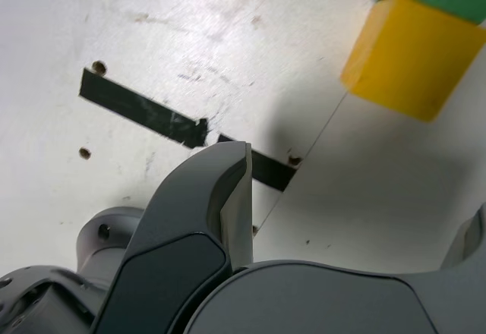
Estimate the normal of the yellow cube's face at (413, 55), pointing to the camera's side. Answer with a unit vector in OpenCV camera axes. [-0.19, 0.42, -0.89]
